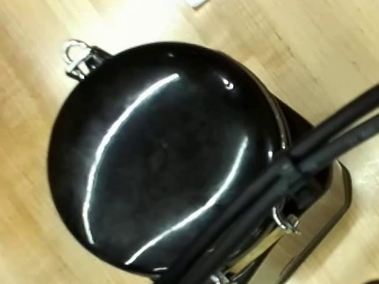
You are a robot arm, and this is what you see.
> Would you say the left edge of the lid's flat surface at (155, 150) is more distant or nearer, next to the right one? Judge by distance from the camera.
more distant
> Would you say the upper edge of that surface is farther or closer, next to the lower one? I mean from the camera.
farther
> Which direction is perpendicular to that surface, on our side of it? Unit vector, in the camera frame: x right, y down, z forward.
x=-0.30, y=-0.19, z=-0.94
